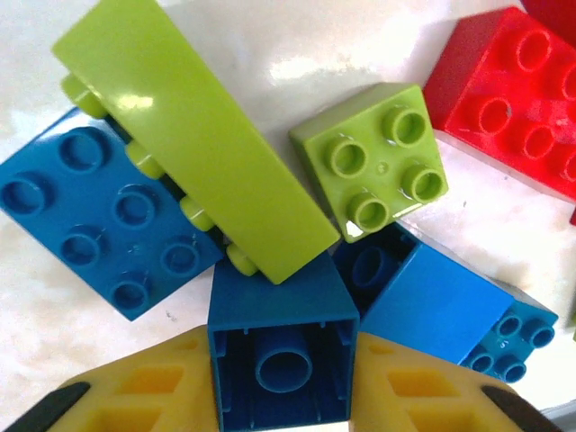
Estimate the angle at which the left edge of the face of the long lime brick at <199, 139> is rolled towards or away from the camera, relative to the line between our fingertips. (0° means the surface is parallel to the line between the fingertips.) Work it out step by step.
Normal (right, down, forward): (0.16, 0.38, -0.91)
Line between the fingertips: (1.00, 0.01, 0.01)
Result: 9° towards
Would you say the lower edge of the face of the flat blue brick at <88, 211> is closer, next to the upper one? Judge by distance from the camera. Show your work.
Normal (right, down, forward): (0.15, 0.35, -0.92)
Result: nope
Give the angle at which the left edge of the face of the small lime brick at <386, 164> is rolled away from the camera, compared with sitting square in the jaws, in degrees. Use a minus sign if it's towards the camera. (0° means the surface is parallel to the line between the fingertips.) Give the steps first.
Normal (right, down, forward): (0.18, 0.29, -0.94)
Line between the fingertips: (1.00, 0.01, 0.01)
Result: -10
